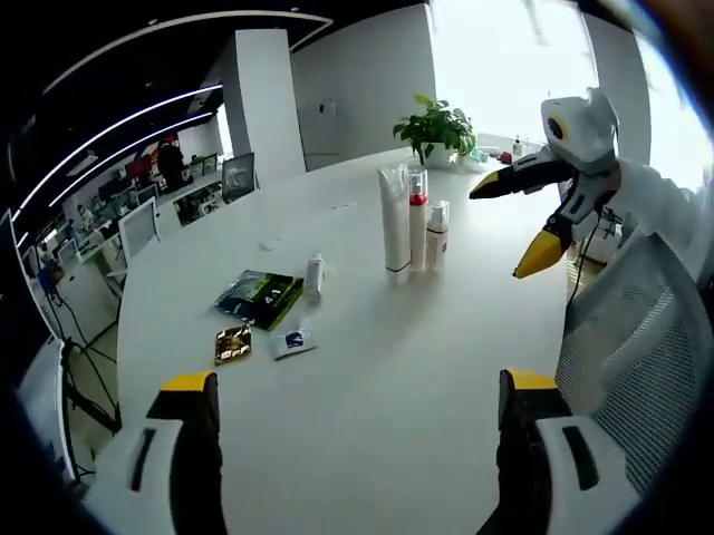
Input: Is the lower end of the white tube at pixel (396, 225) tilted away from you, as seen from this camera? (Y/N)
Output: Y
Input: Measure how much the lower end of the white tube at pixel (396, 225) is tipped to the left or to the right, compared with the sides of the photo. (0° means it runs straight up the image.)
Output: 3° to the right
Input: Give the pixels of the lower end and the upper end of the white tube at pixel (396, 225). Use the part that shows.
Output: (398, 283) and (392, 168)
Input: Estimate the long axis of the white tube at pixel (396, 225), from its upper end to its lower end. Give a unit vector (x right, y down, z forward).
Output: (0.12, 0.82, 0.56)
